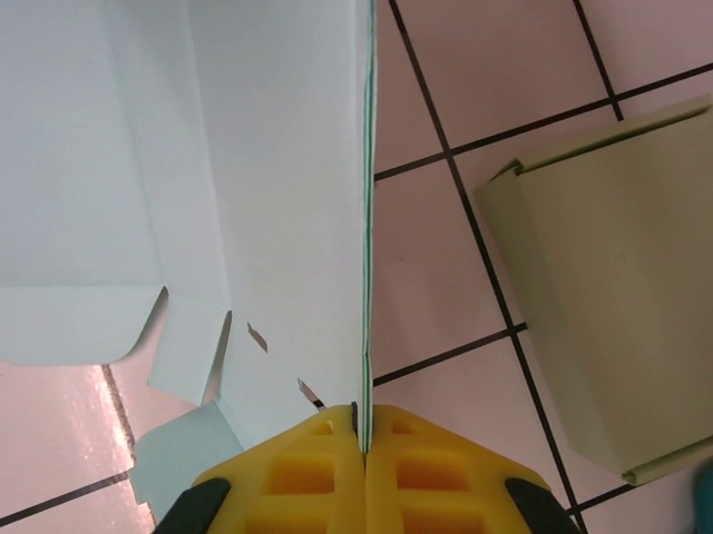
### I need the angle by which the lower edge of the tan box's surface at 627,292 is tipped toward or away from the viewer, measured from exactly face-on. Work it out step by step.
Normal (right, down, forward): (0.06, -0.06, -1.00)
Result: 0 degrees.

